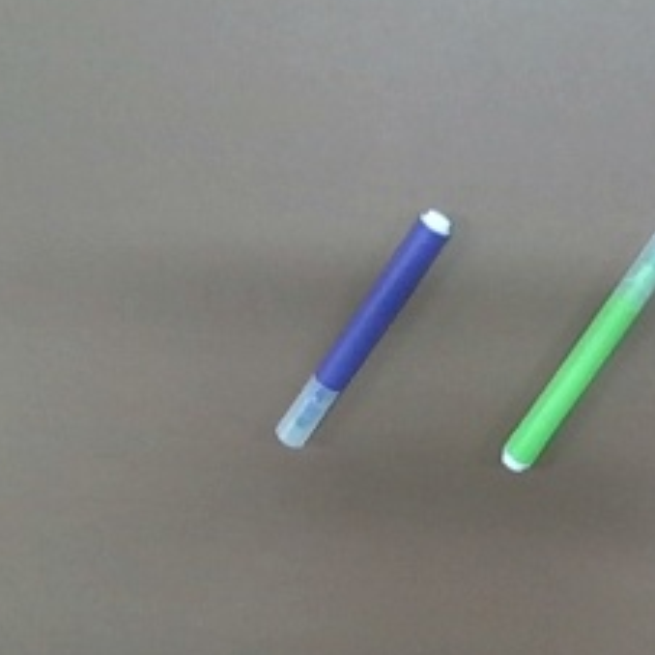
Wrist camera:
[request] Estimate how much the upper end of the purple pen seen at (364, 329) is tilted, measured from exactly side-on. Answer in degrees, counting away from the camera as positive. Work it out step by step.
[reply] Ends: upper (444, 215); lower (285, 444)
Axis, lower to upper (right, down, forward): x=0.53, y=-0.79, z=-0.31
Result: -17
